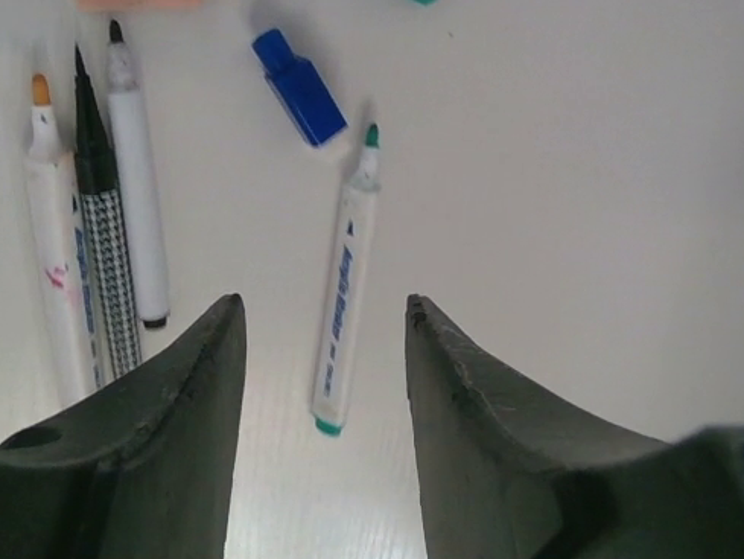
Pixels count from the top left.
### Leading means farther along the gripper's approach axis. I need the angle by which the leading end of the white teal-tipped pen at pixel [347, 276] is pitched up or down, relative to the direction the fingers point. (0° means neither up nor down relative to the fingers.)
up by 62°

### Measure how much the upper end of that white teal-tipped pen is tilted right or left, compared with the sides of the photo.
right by 9°

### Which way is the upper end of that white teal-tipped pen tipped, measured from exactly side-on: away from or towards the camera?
towards

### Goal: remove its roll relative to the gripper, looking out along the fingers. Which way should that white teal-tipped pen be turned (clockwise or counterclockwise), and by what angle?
turn it counterclockwise by 9°

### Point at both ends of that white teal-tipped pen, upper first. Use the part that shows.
[371, 123] and [322, 434]

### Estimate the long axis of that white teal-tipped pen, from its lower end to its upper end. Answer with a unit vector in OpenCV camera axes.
x=0.16, y=-0.88, z=-0.44

